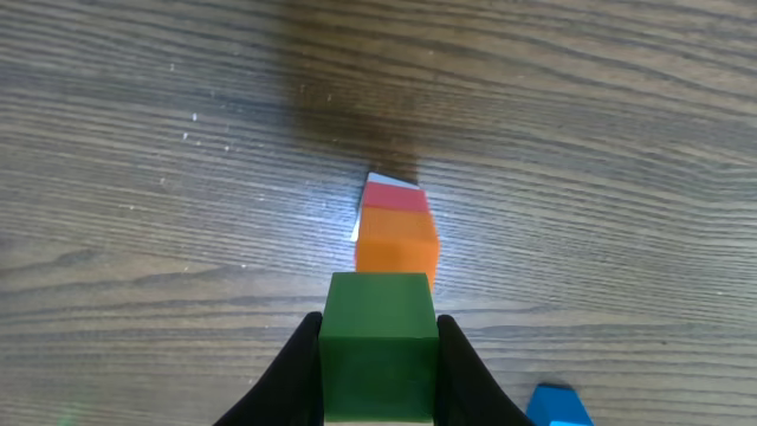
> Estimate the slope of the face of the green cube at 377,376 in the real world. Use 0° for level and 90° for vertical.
9°
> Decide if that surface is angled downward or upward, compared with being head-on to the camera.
down
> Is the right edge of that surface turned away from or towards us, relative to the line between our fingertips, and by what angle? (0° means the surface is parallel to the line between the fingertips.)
0°
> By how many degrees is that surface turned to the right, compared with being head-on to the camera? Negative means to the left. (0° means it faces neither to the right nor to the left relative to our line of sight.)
-1
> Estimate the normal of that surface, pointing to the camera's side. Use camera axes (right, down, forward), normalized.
[-0.01, 0.21, -0.98]
